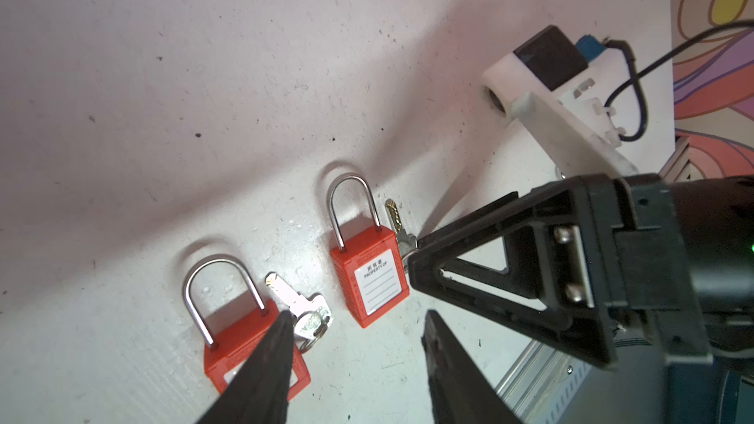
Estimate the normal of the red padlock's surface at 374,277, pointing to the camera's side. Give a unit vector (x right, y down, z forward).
(0.53, 0.23, -0.82)
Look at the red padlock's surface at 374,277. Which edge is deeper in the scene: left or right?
the right edge
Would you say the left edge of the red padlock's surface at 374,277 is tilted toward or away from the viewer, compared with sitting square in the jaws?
toward the viewer
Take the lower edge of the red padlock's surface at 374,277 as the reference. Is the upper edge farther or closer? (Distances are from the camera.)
closer
